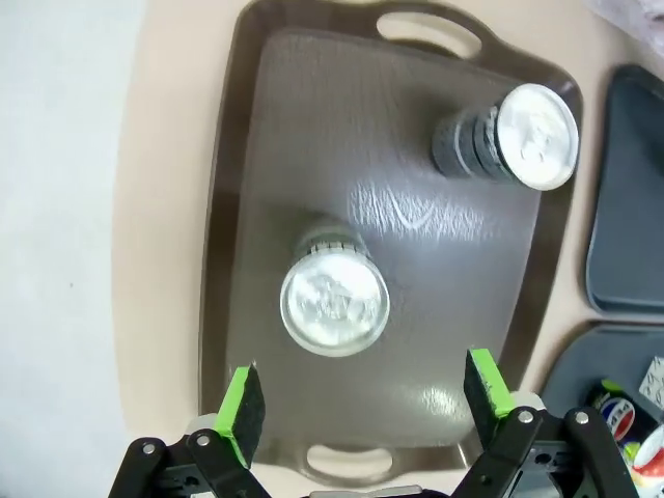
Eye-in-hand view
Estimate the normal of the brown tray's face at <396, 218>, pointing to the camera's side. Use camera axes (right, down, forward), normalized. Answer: x=0.06, y=0.22, z=-0.97
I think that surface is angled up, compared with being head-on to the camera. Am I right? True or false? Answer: false
